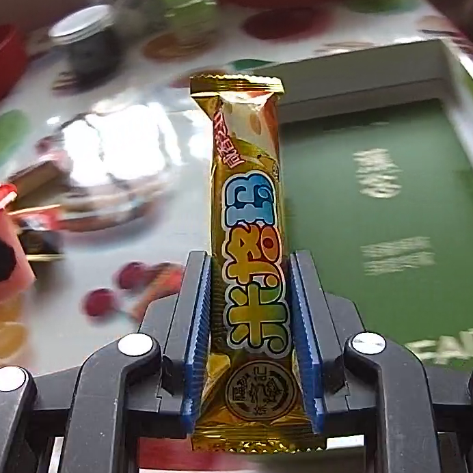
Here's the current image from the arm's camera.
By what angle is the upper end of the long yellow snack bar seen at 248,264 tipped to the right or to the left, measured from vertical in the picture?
left by 2°

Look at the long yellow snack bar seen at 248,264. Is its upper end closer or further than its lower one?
further

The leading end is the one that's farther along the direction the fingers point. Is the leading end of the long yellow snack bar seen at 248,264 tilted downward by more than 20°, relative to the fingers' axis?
no

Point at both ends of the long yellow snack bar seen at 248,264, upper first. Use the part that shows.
241,72 and 256,453

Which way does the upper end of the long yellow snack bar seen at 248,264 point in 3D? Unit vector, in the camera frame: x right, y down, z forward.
x=-0.02, y=-0.92, z=0.40

